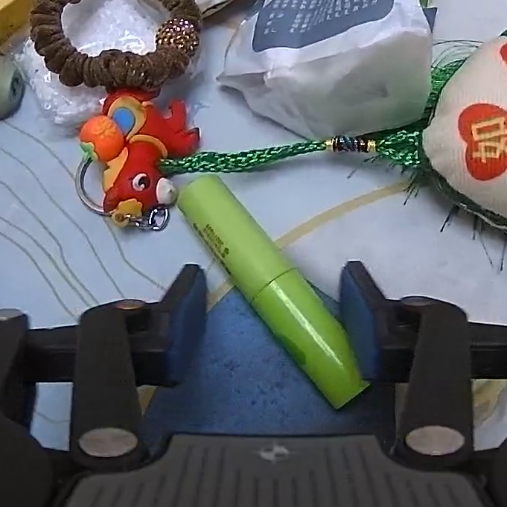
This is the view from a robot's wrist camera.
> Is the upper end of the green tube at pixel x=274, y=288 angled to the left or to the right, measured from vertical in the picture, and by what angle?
Left by 37°.
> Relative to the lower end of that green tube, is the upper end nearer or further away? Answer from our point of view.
Further away.
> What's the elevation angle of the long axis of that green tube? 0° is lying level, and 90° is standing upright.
2°.
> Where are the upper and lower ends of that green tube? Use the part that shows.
x=194, y=178 and x=356, y=395
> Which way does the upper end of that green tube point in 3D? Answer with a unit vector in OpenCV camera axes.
[-0.56, -0.76, 0.32]
